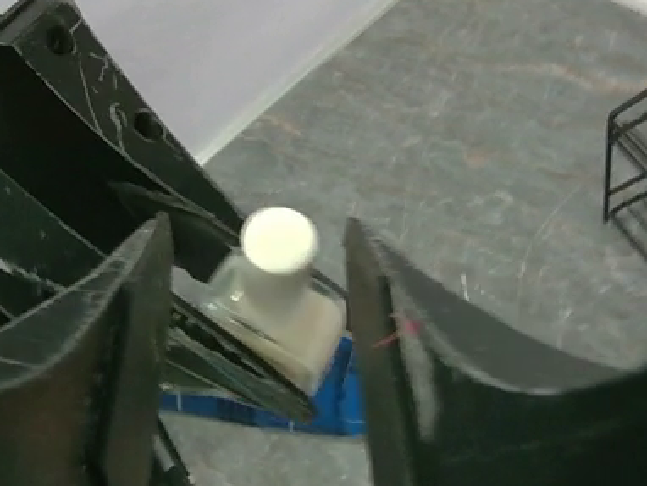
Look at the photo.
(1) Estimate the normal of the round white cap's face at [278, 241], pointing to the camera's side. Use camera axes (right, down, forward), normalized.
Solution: (0.03, -0.33, -0.94)
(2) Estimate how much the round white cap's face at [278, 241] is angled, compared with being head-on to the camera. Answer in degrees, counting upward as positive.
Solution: 20
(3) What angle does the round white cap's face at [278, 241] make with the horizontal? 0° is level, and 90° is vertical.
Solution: 21 degrees
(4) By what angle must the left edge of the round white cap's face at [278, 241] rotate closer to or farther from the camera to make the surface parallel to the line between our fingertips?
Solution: turn it 3 degrees closer to the camera
